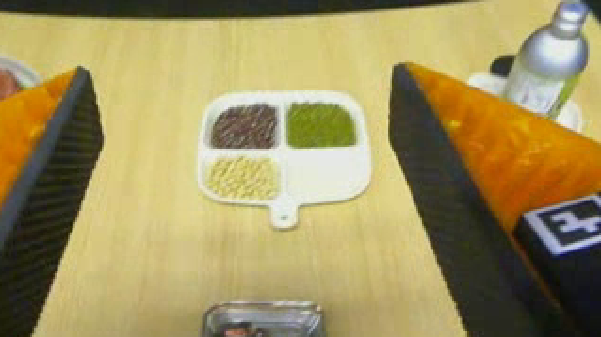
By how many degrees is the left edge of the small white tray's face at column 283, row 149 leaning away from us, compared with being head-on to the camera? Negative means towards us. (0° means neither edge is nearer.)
3

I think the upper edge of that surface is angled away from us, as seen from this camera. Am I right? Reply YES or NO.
YES

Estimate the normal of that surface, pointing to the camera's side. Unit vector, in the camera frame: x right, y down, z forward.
x=-0.03, y=-0.55, z=-0.84

